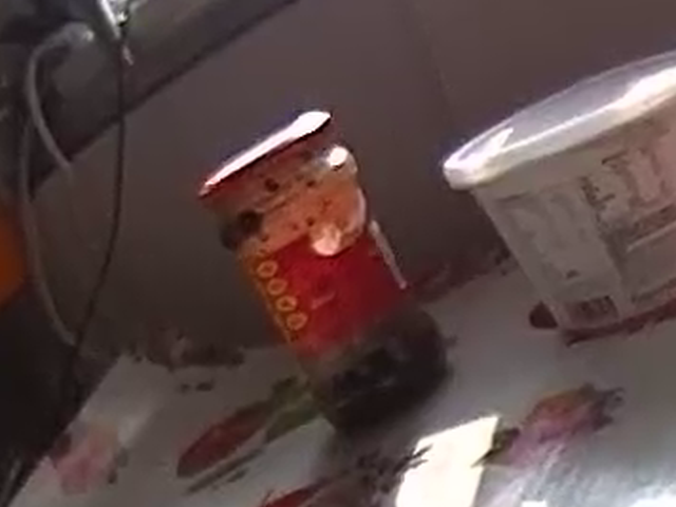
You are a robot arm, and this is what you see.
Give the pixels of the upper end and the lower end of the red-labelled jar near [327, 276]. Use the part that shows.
[260, 140] and [400, 411]
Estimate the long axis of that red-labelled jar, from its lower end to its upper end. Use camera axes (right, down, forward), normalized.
[-0.48, -0.86, -0.17]
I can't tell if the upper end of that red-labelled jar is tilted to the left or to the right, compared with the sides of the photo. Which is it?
left
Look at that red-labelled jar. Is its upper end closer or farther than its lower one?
closer
